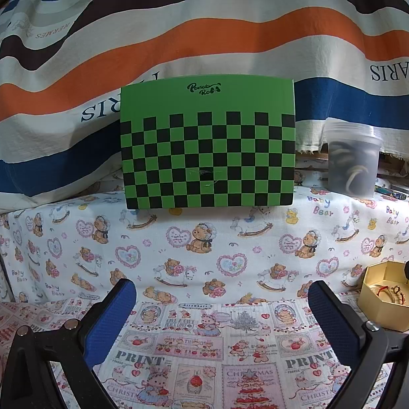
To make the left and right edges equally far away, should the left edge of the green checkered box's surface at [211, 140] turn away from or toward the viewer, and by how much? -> Turn it 2° toward the viewer
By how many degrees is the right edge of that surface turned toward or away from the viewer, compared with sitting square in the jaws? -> 0°
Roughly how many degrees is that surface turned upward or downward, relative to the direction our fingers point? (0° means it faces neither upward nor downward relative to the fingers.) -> 5° down
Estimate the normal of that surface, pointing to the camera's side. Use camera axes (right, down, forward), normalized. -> x=-0.06, y=0.28, z=-0.96
